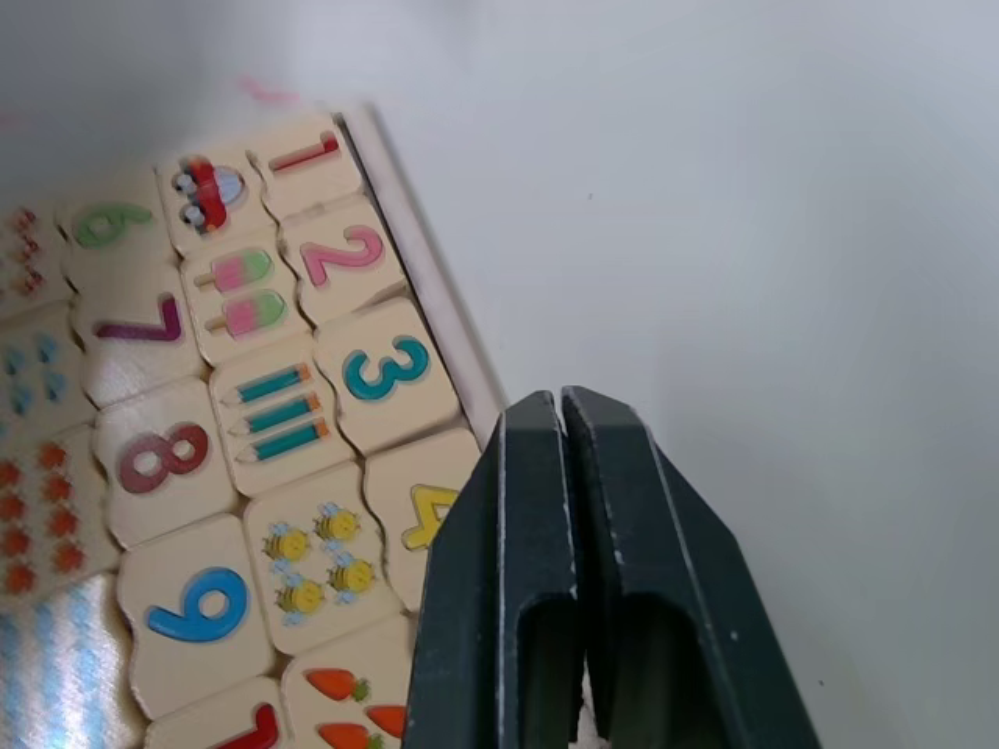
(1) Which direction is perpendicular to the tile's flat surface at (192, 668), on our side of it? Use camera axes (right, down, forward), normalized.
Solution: [0.01, -0.39, -0.92]
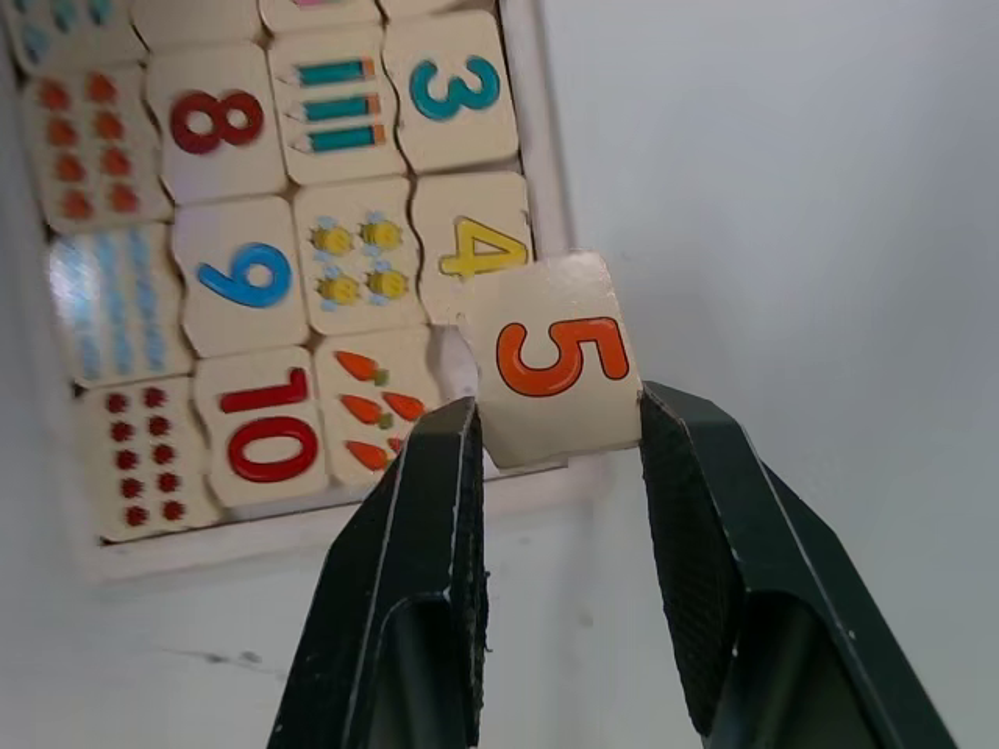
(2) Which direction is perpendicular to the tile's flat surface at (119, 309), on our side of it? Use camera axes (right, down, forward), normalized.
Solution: [0.07, 0.06, -1.00]
